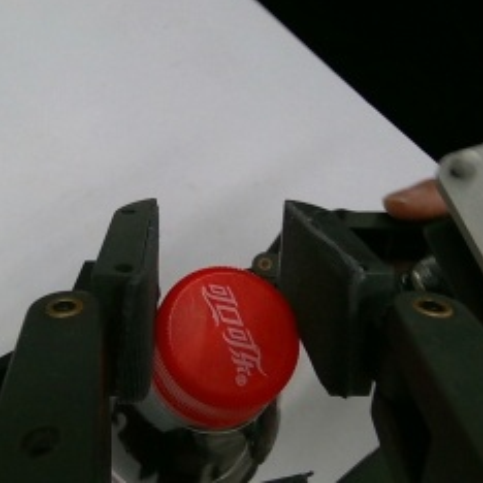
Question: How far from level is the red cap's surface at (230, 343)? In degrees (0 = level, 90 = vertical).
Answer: 9 deg

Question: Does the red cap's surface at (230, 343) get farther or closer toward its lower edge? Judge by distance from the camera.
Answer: Closer

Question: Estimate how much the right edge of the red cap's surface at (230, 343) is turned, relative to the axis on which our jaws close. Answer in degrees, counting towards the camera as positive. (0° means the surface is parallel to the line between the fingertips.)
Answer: -9

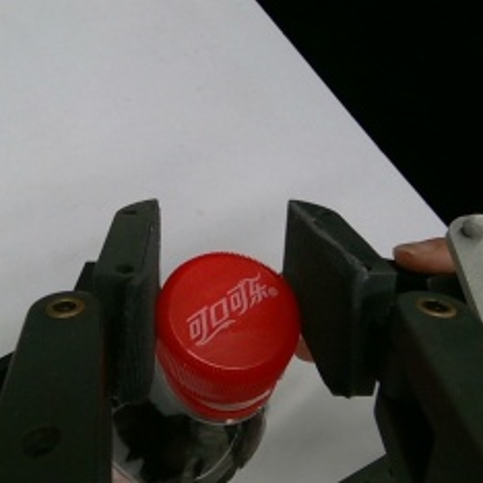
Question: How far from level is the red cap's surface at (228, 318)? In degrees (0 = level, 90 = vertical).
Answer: 16 deg

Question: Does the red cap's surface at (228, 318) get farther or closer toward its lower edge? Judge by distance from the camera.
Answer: Closer

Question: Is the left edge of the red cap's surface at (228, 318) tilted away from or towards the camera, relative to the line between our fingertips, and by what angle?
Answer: Towards by 8 deg

